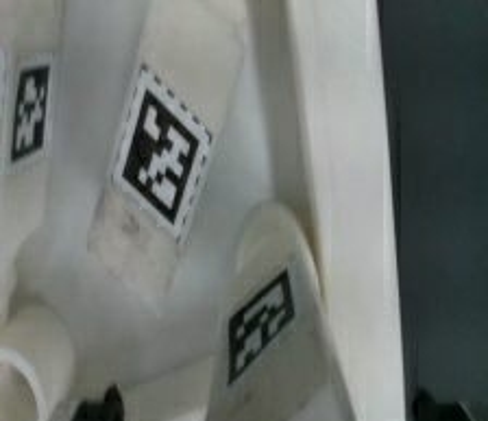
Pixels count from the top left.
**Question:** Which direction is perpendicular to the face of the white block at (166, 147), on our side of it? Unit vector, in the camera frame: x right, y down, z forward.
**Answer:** (0.00, 0.25, -0.97)

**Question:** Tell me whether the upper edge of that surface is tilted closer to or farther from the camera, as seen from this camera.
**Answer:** Closer

